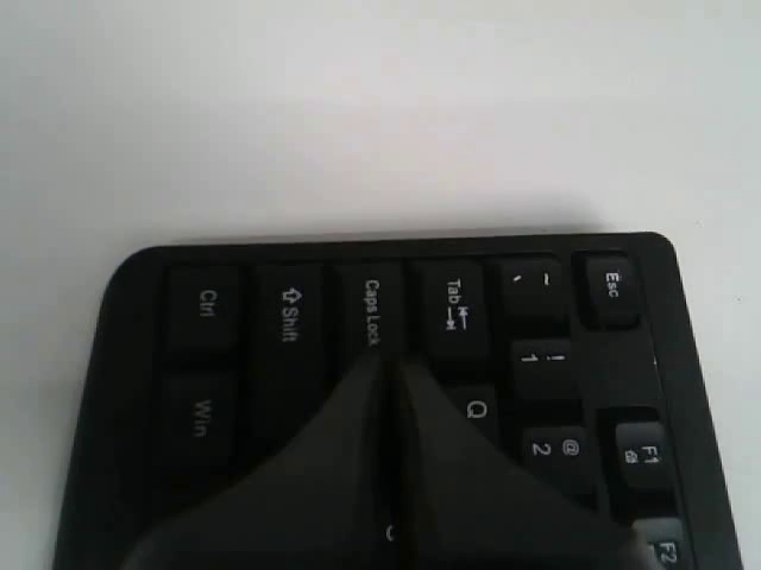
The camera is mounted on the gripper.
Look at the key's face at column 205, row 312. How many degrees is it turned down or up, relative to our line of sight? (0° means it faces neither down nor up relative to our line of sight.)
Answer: 18° up.
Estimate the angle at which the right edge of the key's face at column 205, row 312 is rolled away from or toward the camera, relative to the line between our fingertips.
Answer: 3° toward.
